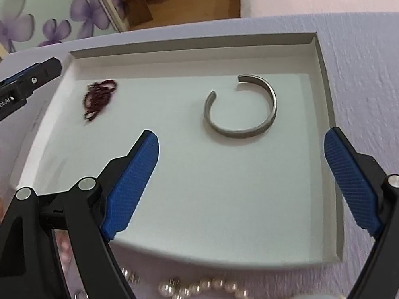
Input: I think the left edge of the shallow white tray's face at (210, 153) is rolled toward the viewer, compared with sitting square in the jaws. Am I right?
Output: No
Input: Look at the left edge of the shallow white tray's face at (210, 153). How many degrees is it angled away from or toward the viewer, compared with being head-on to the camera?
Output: Away from the viewer by 16°
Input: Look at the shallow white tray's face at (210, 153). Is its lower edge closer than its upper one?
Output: Yes
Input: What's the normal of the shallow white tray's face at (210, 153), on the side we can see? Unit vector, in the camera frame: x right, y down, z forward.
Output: [-0.29, -0.37, -0.88]
